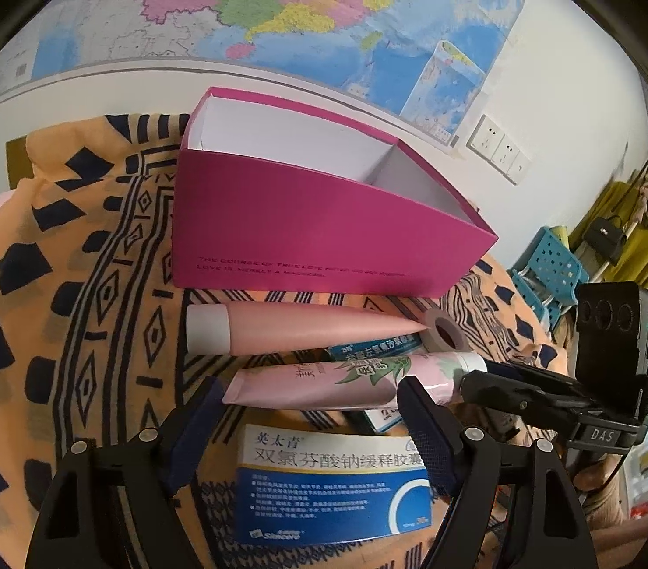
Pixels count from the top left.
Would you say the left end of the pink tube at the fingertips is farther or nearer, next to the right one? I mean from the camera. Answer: Nearer.
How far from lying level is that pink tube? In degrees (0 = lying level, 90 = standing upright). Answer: 13°.
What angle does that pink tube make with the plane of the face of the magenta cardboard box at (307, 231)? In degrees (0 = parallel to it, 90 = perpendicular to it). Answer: 8°.
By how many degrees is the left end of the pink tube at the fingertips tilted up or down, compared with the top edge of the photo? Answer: Down by 5°.
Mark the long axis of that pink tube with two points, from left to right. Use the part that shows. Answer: (222, 390) and (486, 365)
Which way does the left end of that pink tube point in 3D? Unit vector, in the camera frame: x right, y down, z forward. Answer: x=-0.98, y=0.00, z=-0.21
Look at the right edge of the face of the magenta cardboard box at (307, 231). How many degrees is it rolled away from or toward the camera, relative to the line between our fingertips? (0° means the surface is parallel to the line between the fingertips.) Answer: Away by 13°.
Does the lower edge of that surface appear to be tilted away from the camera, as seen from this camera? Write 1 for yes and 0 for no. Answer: 1
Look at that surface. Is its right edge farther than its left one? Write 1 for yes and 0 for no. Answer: 1
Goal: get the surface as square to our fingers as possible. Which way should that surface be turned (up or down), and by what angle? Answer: Turn it up by 42°.
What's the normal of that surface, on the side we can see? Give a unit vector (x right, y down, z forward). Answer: x=0.26, y=0.78, z=-0.58
